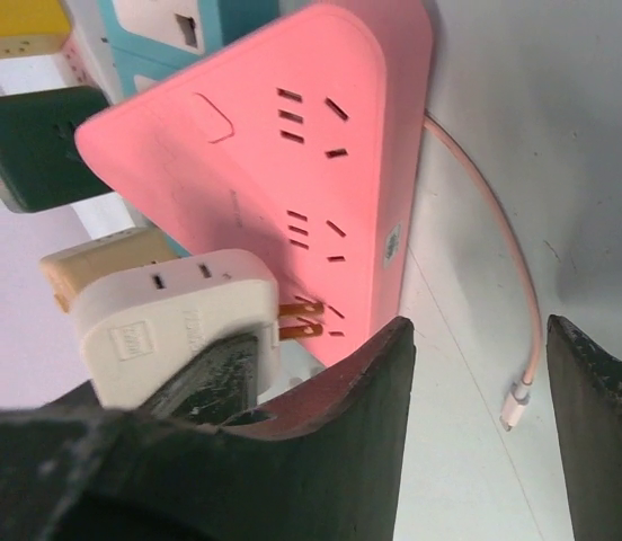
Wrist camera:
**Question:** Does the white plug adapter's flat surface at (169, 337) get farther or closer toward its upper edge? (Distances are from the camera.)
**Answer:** Closer.

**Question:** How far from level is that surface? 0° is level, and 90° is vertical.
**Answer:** 76°.

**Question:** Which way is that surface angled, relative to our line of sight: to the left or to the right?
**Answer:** Right.

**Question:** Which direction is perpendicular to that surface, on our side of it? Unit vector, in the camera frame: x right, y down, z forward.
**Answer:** (0.36, 0.58, -0.73)

